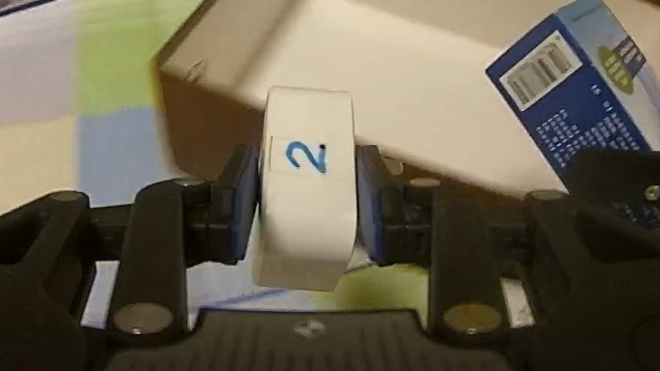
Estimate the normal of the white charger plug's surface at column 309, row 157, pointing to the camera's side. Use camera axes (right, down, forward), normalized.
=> (0.07, -0.55, -0.83)
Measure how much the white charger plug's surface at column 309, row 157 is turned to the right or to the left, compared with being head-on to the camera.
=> right by 3 deg
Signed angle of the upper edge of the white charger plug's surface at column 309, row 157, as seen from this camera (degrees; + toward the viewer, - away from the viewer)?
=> -36
